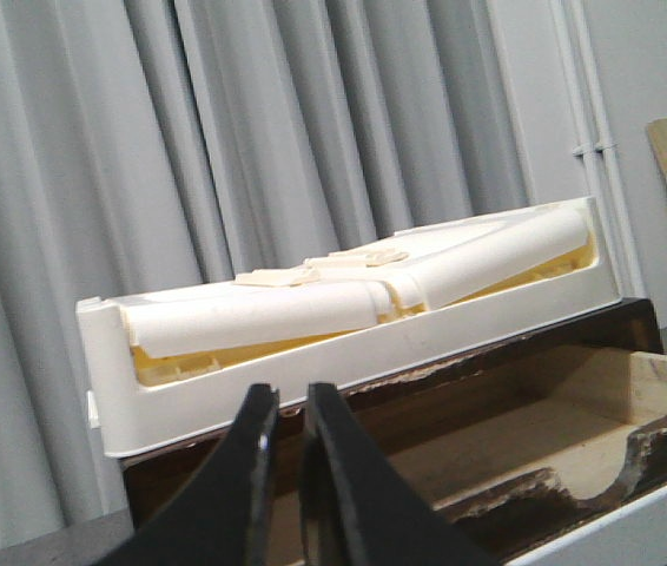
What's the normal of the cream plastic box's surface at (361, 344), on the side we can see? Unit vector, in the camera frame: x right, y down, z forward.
(0.39, -0.11, -0.92)
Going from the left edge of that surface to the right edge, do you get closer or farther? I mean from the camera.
farther
